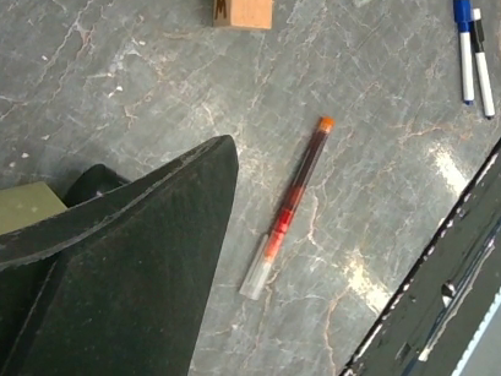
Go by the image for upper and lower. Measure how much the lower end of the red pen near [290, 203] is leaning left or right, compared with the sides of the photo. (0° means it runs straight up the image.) 25 deg left
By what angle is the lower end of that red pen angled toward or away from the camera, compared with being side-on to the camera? 2 deg toward
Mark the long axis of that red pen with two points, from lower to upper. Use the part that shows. [247, 297] and [329, 117]
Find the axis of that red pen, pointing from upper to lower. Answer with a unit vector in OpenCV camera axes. (-0.42, 0.91, -0.04)
